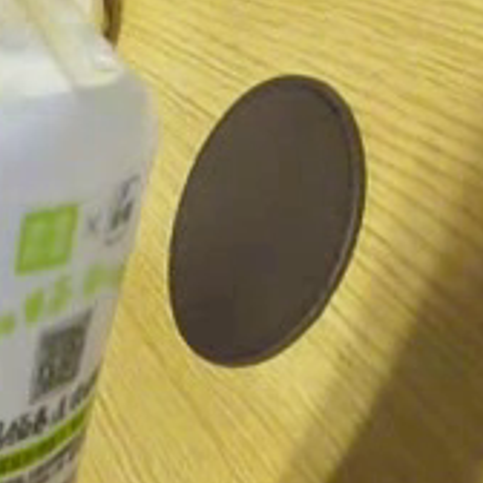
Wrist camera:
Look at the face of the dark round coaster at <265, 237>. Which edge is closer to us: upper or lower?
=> lower
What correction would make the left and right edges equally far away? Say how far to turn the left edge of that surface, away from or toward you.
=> turn it toward me by 47 deg
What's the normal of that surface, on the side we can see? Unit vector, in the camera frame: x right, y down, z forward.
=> [-0.74, -0.17, -0.65]
